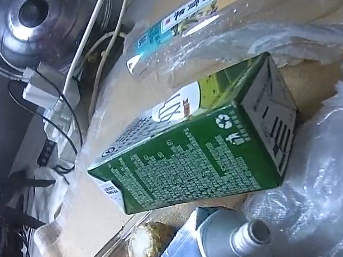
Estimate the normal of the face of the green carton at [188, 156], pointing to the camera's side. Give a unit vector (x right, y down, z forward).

(-0.45, 0.50, -0.75)

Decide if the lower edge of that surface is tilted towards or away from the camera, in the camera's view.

Away from the camera.

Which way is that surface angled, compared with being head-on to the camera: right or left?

Left.

